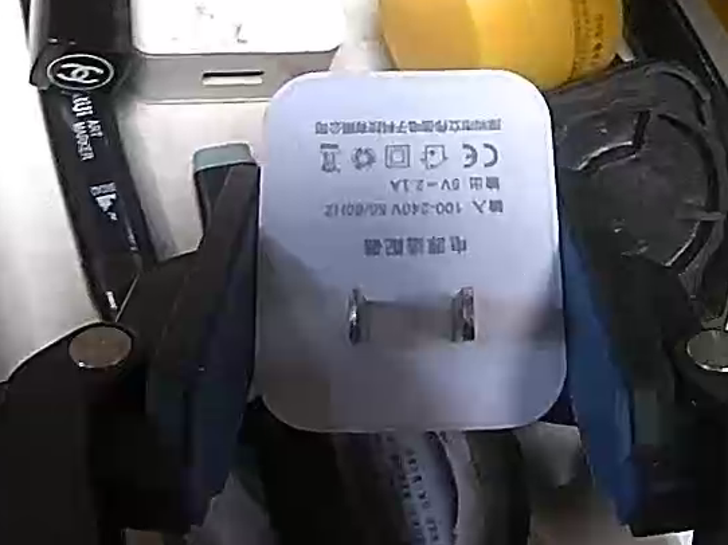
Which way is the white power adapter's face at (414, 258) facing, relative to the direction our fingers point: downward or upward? up
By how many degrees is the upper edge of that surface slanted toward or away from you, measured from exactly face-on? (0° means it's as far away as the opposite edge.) away by 3 deg
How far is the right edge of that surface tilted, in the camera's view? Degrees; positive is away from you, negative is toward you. 3
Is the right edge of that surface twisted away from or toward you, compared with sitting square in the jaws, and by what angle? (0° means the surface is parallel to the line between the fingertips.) away by 2 deg
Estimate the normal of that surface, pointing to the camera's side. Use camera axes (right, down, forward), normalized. x=0.00, y=-0.03, z=-1.00
